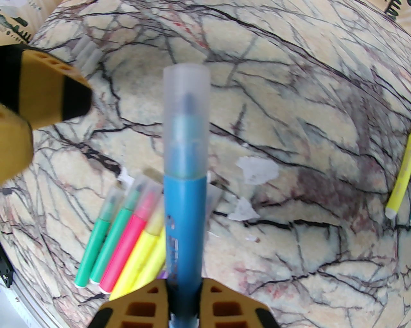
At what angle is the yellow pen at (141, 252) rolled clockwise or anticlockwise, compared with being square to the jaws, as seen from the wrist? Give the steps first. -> Ends: upper (168, 199); lower (114, 302)
Axis, lower to upper (right, down, forward): (0.45, -0.89, 0.08)
Fingers: (-0.08, -0.45, 0.89)
Result: Clockwise by 31°.
